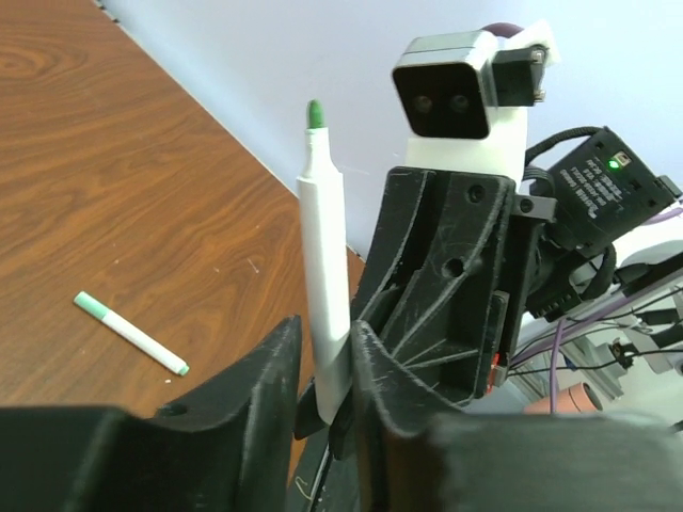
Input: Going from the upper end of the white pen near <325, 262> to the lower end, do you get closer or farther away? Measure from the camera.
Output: Farther away.
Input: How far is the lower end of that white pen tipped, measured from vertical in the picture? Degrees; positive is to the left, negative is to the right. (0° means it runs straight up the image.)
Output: -3
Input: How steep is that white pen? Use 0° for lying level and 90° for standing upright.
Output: 43°.
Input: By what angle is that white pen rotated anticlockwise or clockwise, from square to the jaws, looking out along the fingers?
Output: 3° anticlockwise.
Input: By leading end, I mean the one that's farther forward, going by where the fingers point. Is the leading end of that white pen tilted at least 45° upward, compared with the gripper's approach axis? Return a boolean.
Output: True
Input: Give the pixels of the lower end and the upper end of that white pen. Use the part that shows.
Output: <334, 423> and <316, 100>
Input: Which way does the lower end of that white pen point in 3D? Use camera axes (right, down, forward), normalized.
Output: (0.04, 0.94, 0.34)
